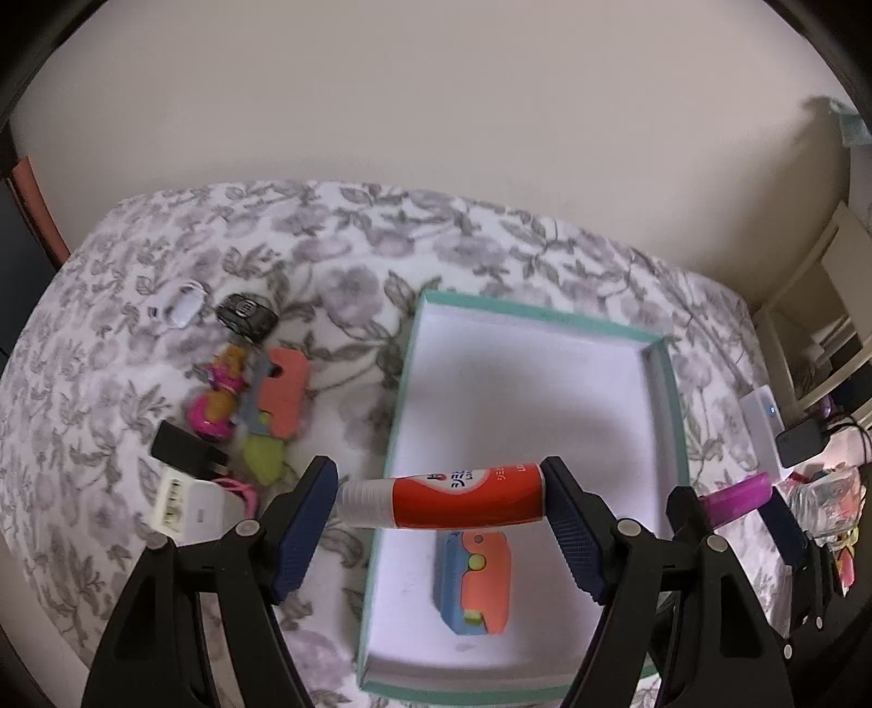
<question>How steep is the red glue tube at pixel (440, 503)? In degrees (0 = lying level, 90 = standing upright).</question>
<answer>17 degrees.</answer>
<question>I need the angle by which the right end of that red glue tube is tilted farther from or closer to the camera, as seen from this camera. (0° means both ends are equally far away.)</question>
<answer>13 degrees closer.</answer>
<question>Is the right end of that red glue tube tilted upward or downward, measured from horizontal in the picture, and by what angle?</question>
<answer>2 degrees up.</answer>
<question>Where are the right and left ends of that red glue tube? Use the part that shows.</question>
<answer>(544, 495) and (335, 503)</answer>
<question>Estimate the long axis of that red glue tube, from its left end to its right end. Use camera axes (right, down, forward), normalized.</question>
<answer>x=0.97, y=-0.13, z=-0.19</answer>
